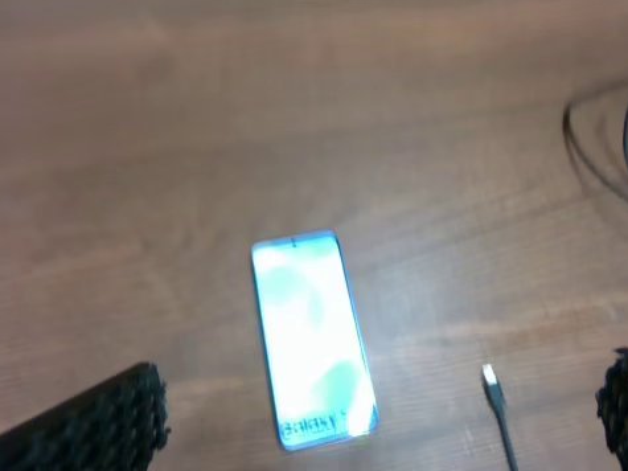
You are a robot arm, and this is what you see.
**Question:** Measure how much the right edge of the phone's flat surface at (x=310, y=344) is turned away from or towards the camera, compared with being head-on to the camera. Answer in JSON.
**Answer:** {"direction": "towards", "degrees": 3}

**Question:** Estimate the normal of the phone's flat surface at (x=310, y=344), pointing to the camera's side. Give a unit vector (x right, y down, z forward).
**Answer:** x=-0.04, y=-0.35, z=-0.94

